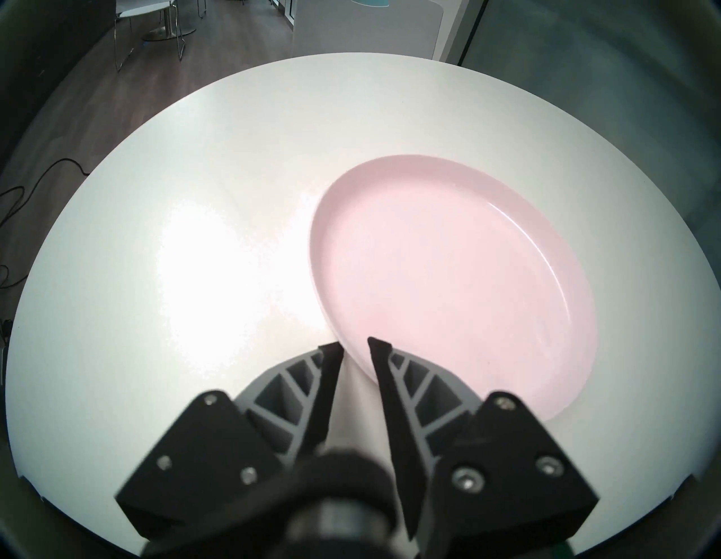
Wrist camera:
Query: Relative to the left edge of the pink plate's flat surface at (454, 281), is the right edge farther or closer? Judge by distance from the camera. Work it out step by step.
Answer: Normal (right, down, forward): x=0.15, y=-0.49, z=-0.86
Result: farther
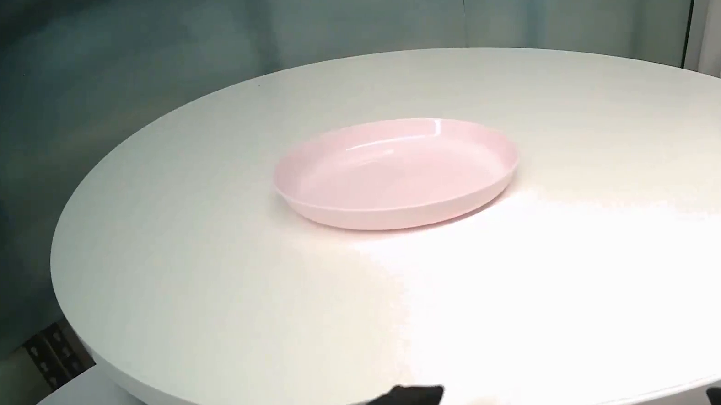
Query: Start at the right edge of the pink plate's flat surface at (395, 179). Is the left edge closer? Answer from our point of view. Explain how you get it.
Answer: Normal (right, down, forward): x=-0.18, y=-0.88, z=-0.44
Result: no
